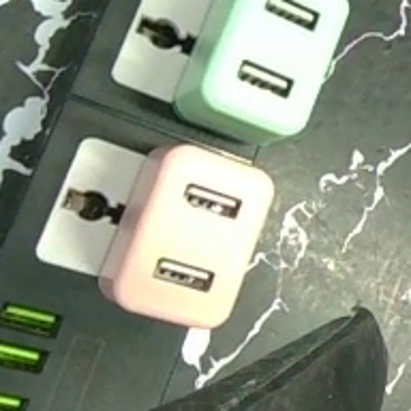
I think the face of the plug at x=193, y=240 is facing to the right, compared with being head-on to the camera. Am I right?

yes

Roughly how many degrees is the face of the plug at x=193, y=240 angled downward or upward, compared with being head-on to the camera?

down by 4 deg

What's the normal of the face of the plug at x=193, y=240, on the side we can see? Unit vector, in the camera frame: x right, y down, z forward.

[0.17, 0.03, -0.98]

